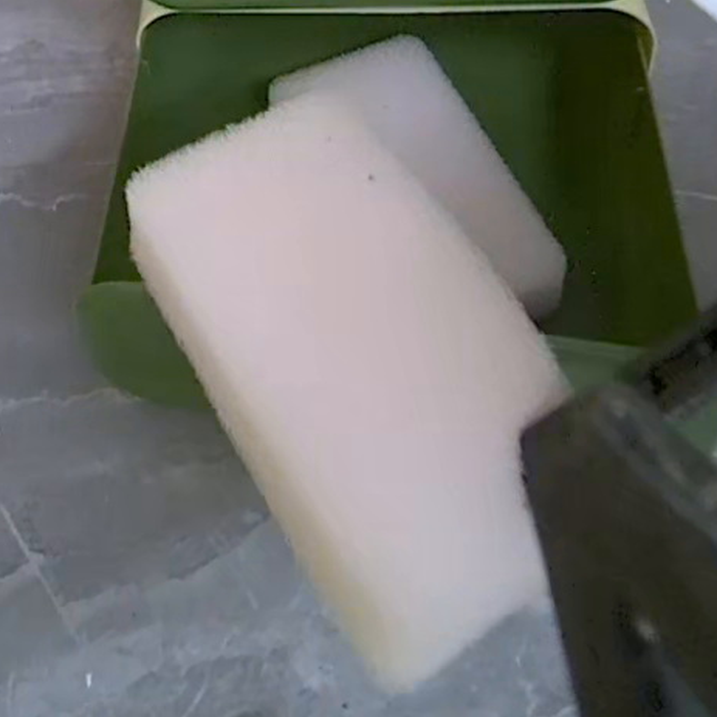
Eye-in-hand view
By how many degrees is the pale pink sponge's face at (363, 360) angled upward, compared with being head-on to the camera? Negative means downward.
18
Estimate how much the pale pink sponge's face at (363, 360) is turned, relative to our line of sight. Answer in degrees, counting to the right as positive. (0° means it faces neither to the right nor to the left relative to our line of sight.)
6
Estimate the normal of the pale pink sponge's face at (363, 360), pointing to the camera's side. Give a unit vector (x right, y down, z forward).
(0.09, -0.31, -0.94)
